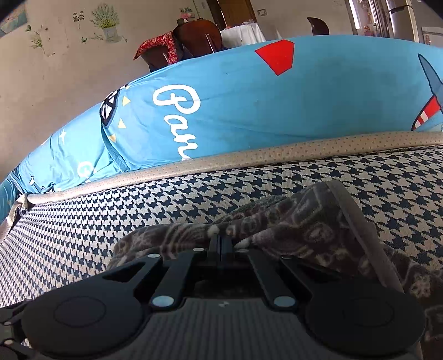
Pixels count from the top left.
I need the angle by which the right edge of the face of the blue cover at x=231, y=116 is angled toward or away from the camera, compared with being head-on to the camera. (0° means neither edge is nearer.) toward by 13 degrees
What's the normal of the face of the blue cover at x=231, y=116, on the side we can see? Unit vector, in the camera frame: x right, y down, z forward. [-0.26, 0.32, -0.91]
